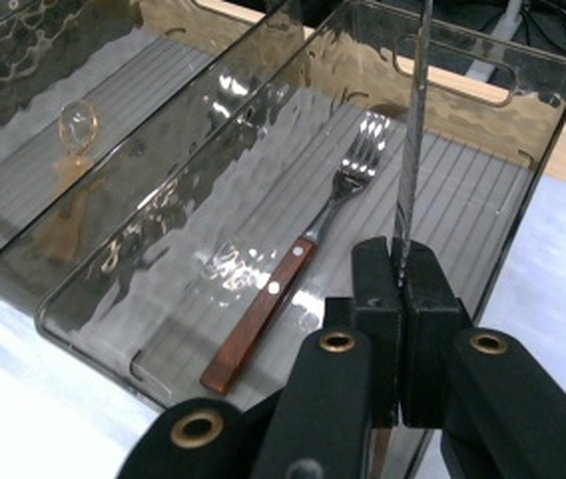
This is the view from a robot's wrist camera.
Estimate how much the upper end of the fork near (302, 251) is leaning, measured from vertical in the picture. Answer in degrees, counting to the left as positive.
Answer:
-34
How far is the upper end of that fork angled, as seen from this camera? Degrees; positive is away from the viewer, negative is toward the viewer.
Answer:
30
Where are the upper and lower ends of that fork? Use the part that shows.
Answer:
(390, 119) and (210, 389)
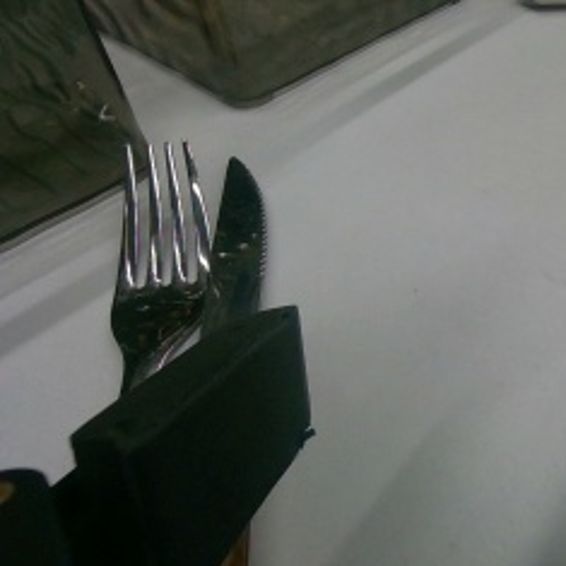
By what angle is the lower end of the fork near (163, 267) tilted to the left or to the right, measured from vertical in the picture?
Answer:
To the left by 11°
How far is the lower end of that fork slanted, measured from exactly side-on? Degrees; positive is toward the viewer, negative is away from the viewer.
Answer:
41
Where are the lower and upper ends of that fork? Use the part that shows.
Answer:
(139, 394) and (187, 143)
